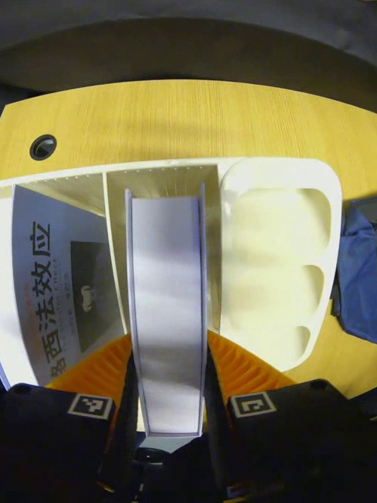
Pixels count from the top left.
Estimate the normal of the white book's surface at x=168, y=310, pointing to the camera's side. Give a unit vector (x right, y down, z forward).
(0.07, -0.01, -1.00)
